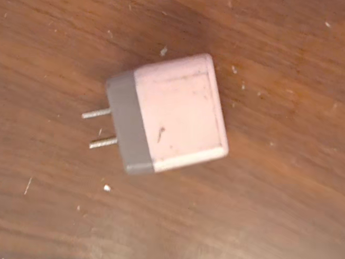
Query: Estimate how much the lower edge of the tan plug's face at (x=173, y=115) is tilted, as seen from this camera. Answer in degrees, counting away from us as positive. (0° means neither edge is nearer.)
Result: 11
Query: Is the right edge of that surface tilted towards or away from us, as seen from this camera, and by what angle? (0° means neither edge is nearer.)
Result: 0 degrees
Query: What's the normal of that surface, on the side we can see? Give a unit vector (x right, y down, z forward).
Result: (-0.01, 0.23, -0.97)
